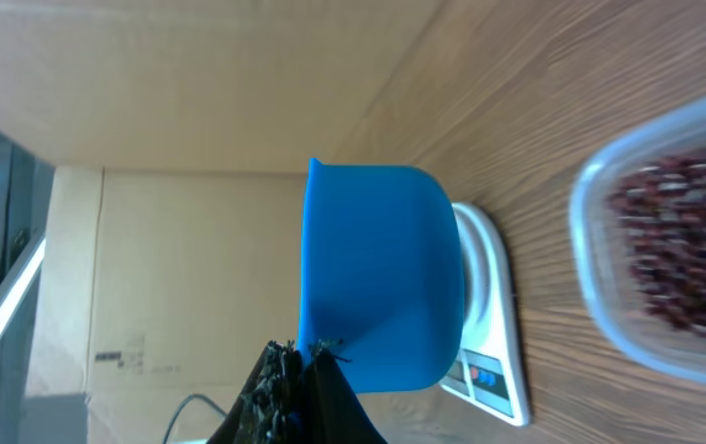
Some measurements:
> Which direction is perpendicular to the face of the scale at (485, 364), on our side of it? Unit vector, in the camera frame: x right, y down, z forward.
x=-0.94, y=0.13, z=-0.31
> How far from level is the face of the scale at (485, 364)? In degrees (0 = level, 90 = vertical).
6 degrees.
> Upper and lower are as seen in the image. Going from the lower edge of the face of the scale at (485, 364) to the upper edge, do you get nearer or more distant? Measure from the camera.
Nearer.
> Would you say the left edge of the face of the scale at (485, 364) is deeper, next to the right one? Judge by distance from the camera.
Yes.
